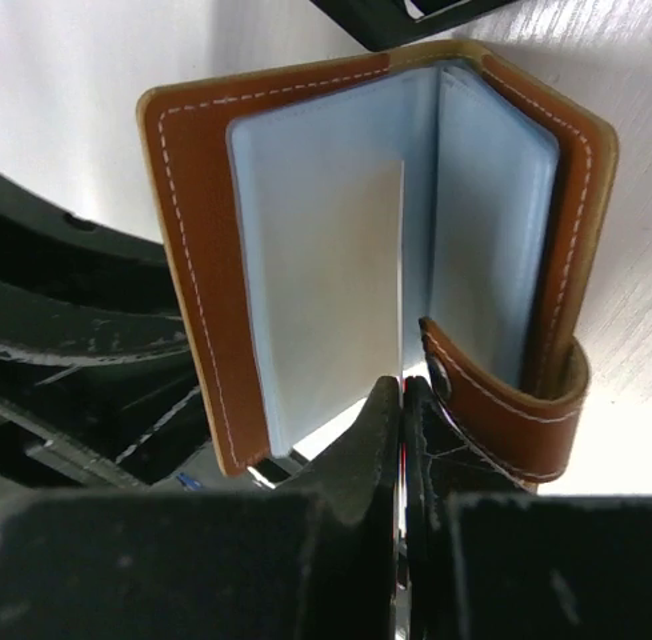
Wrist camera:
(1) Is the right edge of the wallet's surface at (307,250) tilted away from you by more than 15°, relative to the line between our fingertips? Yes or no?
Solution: Yes
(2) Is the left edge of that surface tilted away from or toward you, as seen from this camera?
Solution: Toward
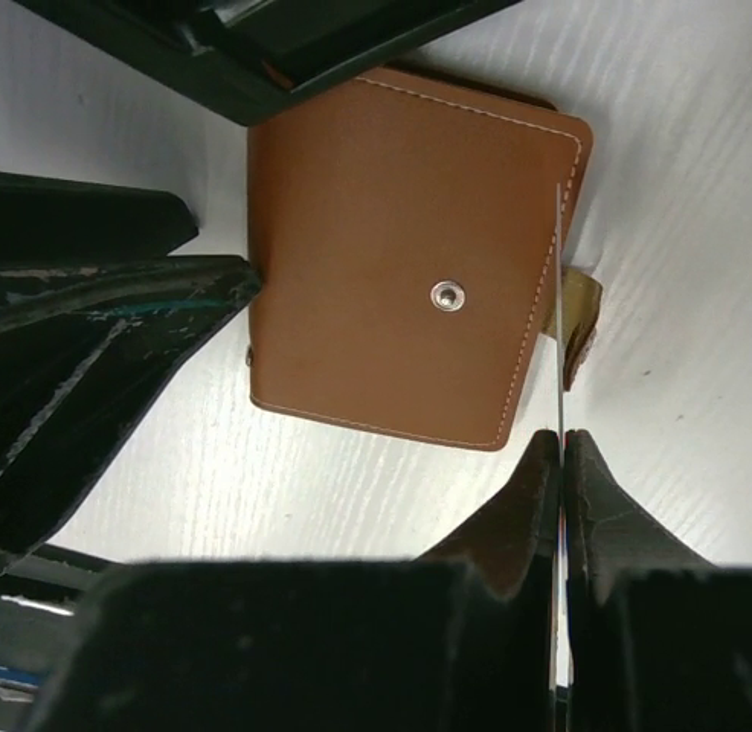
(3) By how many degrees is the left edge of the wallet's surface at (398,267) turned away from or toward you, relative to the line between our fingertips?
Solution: 2° away
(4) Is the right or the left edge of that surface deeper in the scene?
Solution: Left
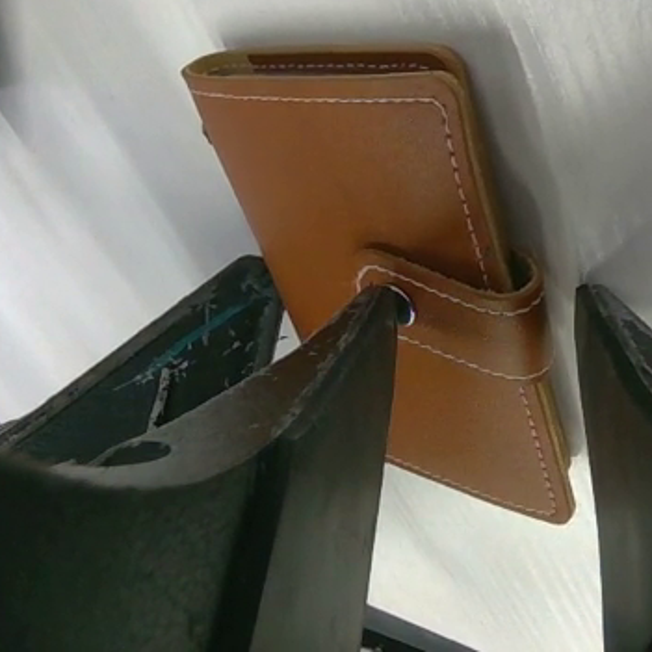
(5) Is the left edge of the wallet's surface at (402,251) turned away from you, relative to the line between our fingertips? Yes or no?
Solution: Yes
